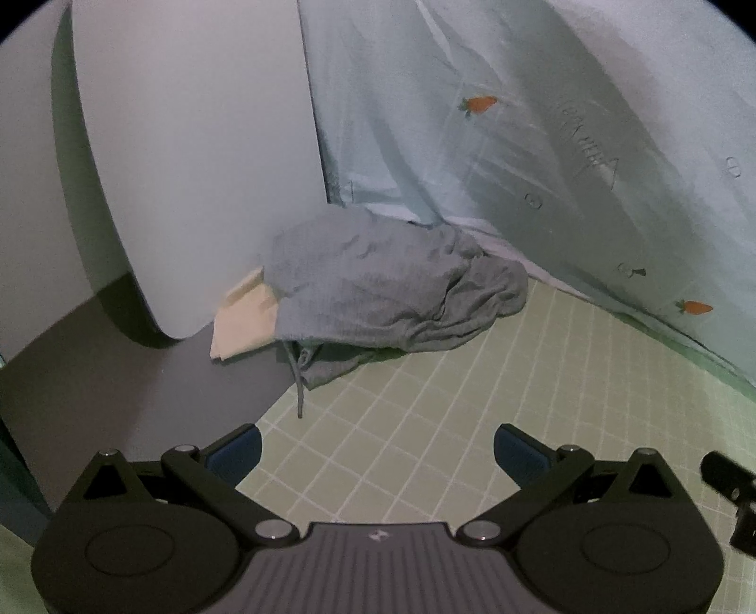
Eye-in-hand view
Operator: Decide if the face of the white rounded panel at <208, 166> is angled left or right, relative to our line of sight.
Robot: Right
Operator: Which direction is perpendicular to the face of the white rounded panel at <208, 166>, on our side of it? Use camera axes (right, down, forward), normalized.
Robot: x=0.82, y=0.24, z=-0.52
